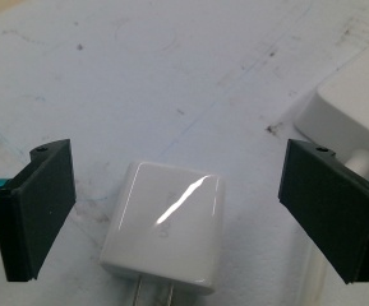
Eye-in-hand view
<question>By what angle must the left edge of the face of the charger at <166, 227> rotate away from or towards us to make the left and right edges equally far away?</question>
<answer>Turn it 2° away from us</answer>
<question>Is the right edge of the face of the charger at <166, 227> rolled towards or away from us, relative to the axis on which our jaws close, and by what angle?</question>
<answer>0°</answer>
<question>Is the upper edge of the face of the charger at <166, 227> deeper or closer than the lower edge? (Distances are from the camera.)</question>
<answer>Deeper</answer>
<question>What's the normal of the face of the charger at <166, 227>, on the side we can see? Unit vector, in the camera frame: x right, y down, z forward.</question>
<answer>[0.09, -0.51, -0.85]</answer>
